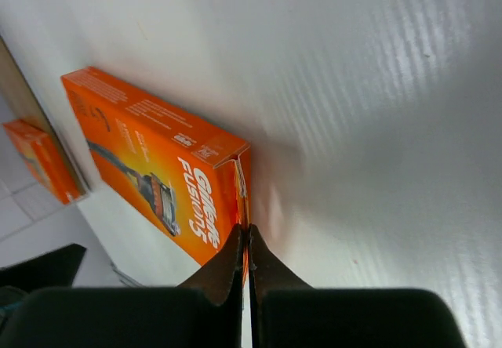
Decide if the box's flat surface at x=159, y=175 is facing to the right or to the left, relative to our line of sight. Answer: left
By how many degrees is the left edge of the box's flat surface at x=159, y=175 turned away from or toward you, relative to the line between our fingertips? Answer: away by 43 degrees
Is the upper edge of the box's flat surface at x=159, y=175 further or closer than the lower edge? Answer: closer
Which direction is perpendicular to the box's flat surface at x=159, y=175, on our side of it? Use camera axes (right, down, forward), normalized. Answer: (-0.67, 0.45, -0.59)
